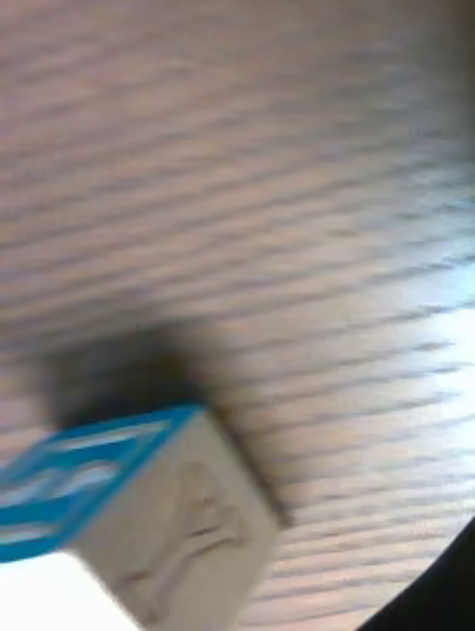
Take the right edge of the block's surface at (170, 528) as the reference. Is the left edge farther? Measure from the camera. No.
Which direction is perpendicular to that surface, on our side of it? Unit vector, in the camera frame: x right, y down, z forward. (0.75, -0.21, -0.63)
